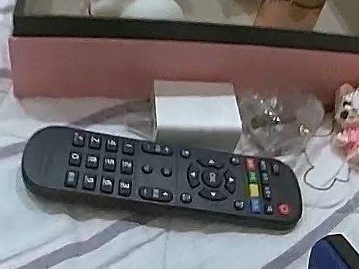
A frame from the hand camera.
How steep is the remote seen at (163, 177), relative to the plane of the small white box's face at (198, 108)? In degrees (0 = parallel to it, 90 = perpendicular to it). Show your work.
Ends: right (303, 198); left (23, 152)
Axis, left to right (right, down, forward): [0.97, 0.17, 0.16]
Other normal: [0.15, -0.60, -0.79]
Result: 5°
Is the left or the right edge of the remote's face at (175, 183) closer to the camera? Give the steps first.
Normal (right, down, forward): [0.24, -0.64, -0.73]
Result: The left edge
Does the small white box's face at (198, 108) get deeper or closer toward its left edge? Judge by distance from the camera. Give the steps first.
Normal (right, down, forward): [0.15, -0.60, -0.79]
Result: Closer
